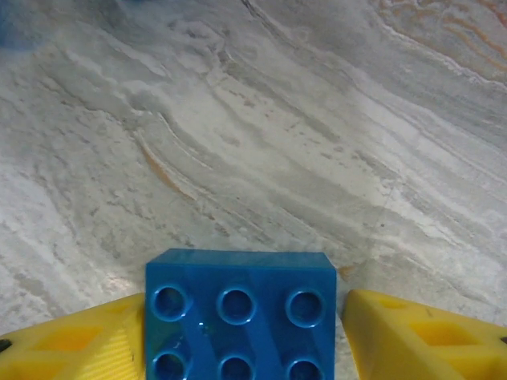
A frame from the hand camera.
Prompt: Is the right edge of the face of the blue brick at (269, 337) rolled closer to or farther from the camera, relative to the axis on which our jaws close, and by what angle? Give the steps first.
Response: Normal (right, down, forward): [-0.02, 0.02, -1.00]
Line between the fingertips: [1.00, -0.02, 0.00]
Result: 2° closer

